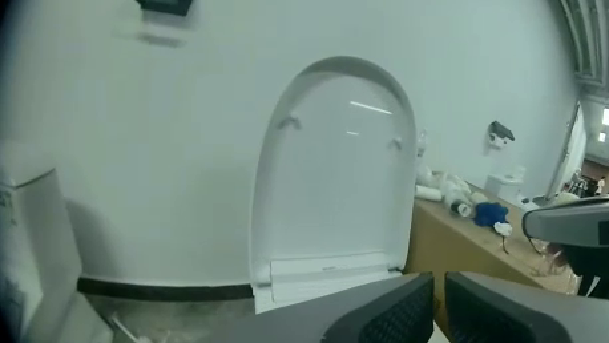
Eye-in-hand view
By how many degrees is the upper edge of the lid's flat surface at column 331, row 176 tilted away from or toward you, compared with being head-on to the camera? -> 10 degrees toward
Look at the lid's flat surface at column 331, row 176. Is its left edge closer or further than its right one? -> closer
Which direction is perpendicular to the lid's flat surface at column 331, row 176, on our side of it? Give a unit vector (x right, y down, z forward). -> (0.09, 0.16, -0.98)
